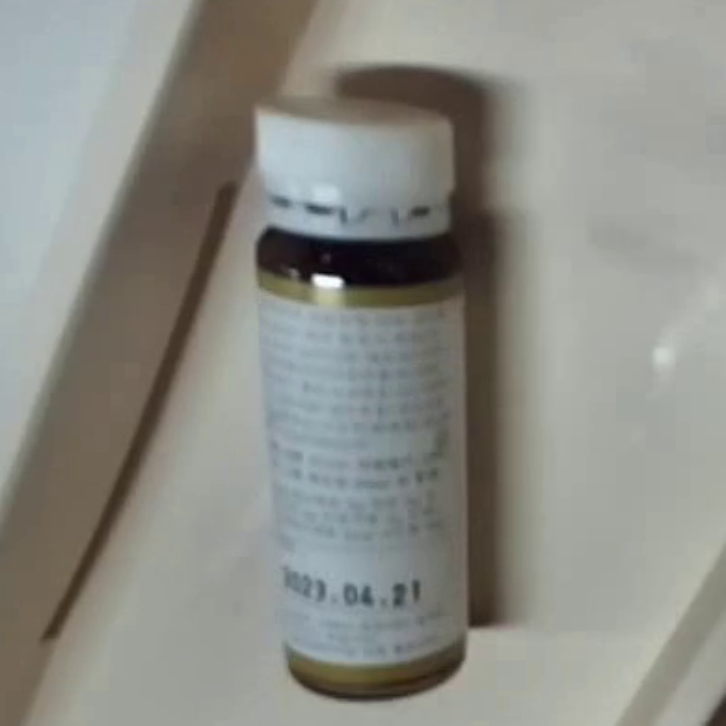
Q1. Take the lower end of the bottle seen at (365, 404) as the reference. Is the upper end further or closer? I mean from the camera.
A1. Closer.

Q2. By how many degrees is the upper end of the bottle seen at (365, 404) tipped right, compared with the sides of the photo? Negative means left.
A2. 0

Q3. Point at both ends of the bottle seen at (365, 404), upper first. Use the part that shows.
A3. (367, 101) and (363, 698)

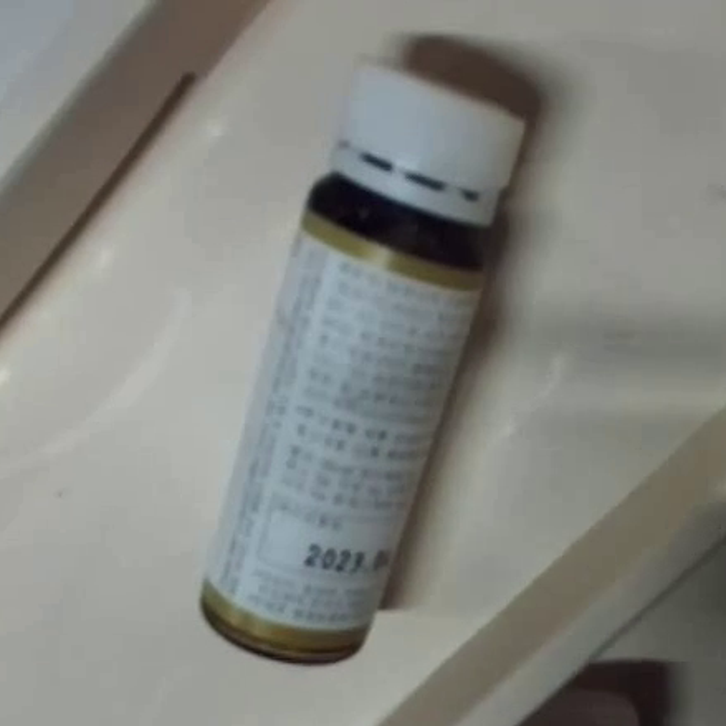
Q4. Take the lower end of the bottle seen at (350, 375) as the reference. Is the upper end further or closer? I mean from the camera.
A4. Closer.

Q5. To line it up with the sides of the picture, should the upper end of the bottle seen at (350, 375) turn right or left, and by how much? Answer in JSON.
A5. {"turn": "left", "degrees": 15}

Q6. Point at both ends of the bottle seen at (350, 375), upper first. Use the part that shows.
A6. (430, 80) and (275, 656)

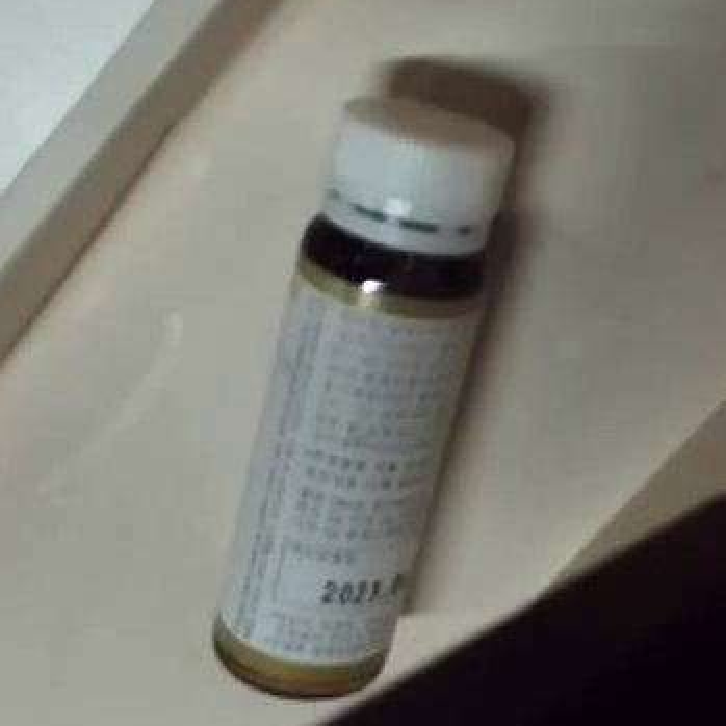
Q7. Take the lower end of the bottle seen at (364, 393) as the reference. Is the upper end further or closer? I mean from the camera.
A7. Closer.

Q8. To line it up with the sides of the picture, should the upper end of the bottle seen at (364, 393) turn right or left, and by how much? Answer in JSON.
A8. {"turn": "left", "degrees": 13}

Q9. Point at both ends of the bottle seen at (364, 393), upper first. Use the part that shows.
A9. (429, 105) and (296, 696)

